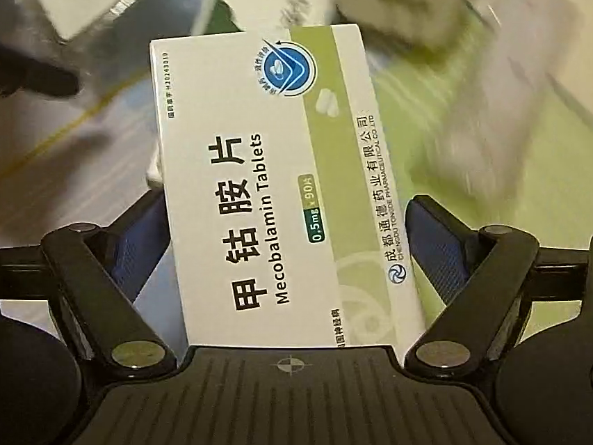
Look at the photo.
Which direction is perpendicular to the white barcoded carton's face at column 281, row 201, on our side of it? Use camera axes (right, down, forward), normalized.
[0.13, -0.14, -0.98]
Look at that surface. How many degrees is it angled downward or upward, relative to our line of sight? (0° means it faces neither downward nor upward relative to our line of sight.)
Up by 11 degrees.
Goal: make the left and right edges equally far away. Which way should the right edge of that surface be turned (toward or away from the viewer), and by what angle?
Turn it toward the viewer by 6 degrees.
